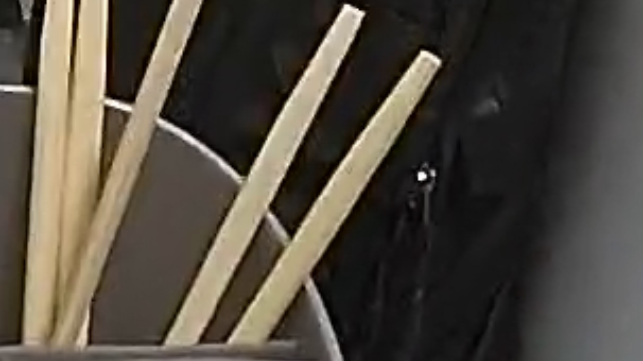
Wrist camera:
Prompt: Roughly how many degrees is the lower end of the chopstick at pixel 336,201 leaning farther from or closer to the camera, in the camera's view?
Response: 12 degrees farther.

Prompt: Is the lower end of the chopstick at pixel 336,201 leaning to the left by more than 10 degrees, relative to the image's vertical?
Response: Yes.

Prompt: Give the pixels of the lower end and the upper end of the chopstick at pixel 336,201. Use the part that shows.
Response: 240,350 and 432,53

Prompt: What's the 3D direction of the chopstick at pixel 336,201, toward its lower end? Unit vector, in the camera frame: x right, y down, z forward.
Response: [-0.52, 0.83, 0.20]

